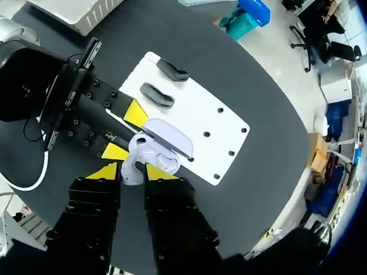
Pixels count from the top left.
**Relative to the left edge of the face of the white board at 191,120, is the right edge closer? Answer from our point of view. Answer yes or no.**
no

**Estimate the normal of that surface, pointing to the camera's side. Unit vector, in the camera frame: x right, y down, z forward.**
(0.27, 0.08, -0.96)

